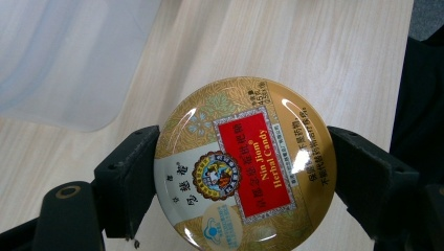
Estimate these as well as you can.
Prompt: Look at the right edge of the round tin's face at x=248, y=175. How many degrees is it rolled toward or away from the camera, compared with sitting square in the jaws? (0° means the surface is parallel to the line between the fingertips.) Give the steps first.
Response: Normal (right, down, forward): (-0.01, -0.03, -1.00)
Line between the fingertips: (1.00, 0.00, 0.00)
Result: 0 deg

